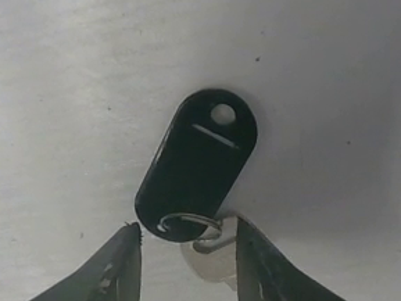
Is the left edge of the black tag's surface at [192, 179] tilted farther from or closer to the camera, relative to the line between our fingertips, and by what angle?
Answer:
9° farther
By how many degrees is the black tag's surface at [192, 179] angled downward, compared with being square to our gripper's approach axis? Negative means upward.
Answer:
-21
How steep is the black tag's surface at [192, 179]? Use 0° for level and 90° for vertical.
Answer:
2°
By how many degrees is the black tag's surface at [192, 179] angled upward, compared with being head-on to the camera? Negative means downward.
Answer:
-30
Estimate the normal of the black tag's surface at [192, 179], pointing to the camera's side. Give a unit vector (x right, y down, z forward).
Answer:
x=-0.14, y=0.44, z=-0.89
